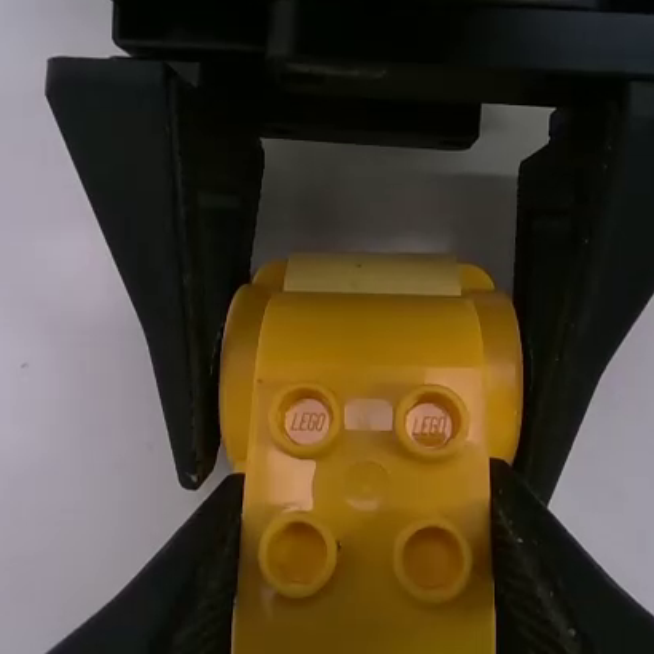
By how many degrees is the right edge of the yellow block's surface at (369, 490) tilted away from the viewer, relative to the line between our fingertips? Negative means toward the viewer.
0
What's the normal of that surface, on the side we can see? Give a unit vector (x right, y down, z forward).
x=-0.05, y=-0.30, z=-0.95
